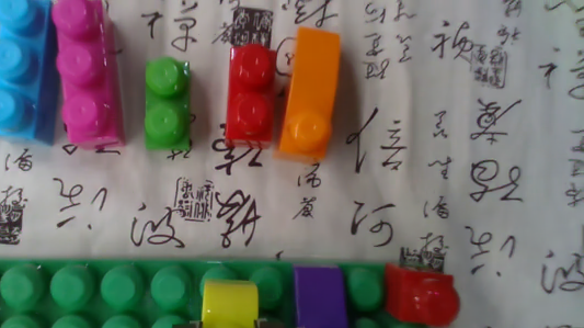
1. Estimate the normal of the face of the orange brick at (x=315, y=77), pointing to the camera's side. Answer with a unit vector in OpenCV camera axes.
[0.19, -0.36, -0.91]
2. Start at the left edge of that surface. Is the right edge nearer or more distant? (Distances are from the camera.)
More distant.
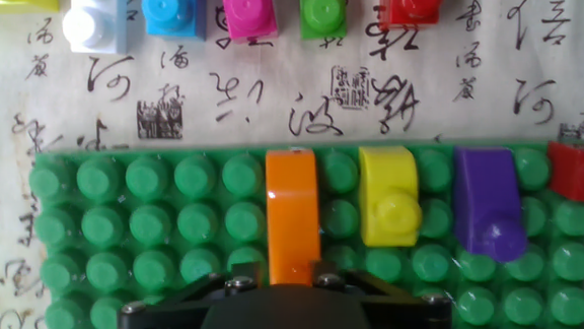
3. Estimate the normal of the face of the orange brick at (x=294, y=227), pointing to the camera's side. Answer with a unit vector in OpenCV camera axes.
[-0.03, 0.00, -1.00]
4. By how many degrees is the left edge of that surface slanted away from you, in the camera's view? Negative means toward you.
1
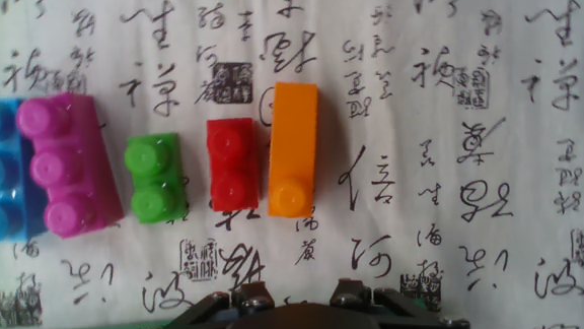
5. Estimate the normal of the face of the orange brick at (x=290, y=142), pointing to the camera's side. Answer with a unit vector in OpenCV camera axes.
[0.04, -0.19, -0.98]
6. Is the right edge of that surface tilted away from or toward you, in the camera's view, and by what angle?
2° away from me.
